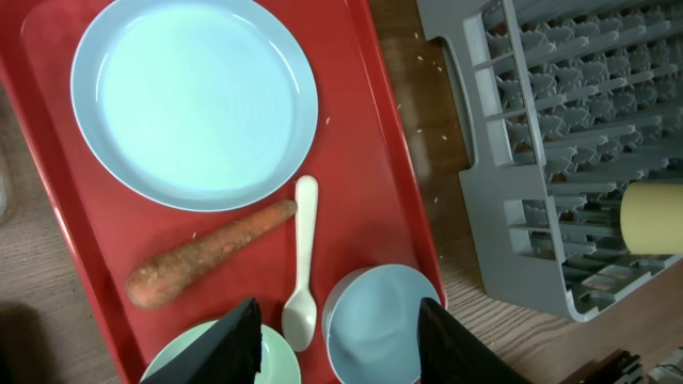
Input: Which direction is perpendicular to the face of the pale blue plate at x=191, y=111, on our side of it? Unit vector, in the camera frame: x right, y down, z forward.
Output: x=0.38, y=0.01, z=-0.92
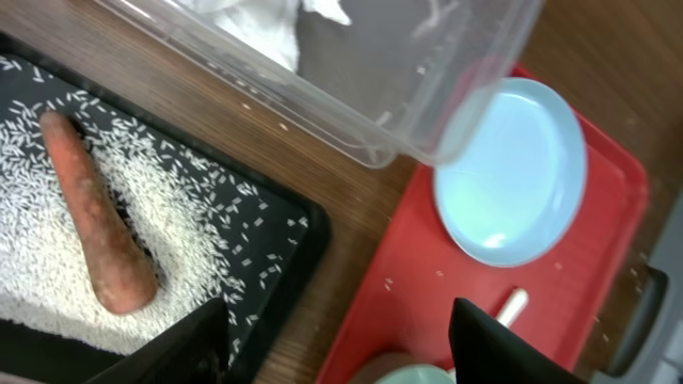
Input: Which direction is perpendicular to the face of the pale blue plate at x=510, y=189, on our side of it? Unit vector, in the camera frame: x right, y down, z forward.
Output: x=0.29, y=0.12, z=-0.95
